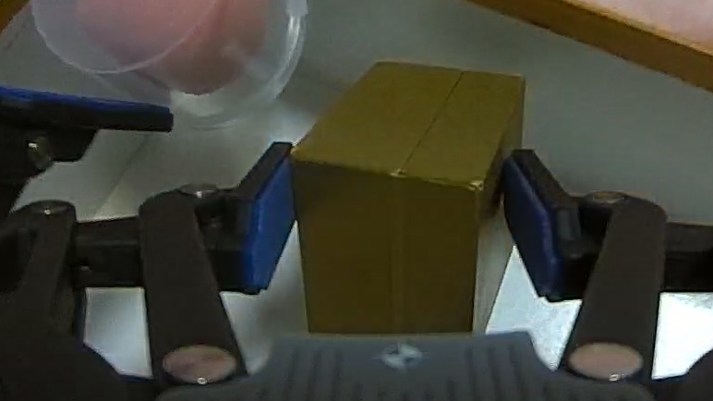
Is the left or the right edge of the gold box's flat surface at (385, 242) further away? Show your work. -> Normal (right, down, forward): (-0.34, 0.55, -0.76)
Result: left
